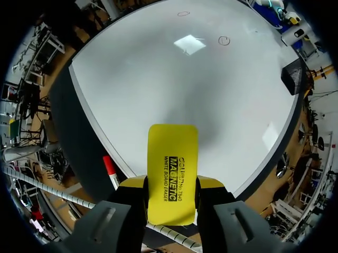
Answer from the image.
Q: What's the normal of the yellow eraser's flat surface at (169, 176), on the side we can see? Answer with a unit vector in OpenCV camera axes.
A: [0.00, -0.26, -0.97]
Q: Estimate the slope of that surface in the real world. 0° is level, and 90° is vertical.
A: 13 deg
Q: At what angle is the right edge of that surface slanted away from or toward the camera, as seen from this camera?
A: 1 deg away from the camera
